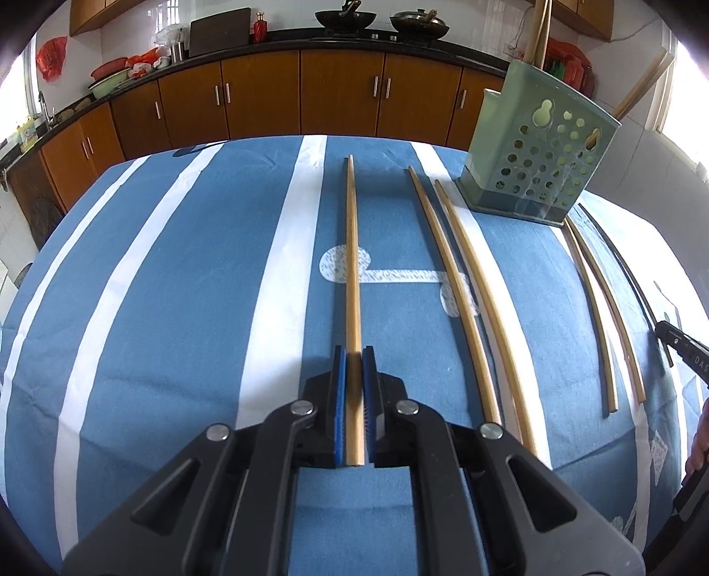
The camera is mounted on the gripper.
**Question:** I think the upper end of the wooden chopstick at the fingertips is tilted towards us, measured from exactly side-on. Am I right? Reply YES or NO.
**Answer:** NO

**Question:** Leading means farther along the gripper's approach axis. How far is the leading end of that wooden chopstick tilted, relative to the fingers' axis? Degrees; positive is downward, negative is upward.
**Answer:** -35

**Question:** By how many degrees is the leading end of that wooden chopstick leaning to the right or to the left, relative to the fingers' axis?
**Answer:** Left by 1°.

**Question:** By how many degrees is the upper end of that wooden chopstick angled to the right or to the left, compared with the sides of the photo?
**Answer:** Left by 1°.

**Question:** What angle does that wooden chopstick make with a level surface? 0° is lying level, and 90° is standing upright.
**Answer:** 2°.

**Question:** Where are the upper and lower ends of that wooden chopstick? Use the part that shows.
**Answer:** (350,155) and (356,465)

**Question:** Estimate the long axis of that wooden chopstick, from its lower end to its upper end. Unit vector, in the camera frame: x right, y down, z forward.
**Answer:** (-0.02, -0.77, 0.64)

